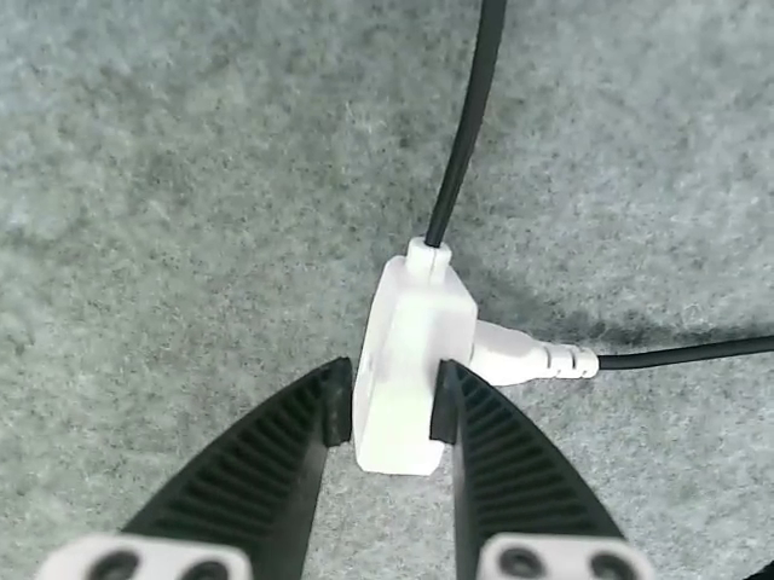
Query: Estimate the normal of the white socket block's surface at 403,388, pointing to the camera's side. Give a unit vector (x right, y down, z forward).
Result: x=0.12, y=0.33, z=-0.94
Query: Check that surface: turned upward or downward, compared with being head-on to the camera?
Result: down
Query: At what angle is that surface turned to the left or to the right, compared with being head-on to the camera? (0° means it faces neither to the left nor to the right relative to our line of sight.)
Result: 9° right
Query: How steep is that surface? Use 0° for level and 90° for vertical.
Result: 10°
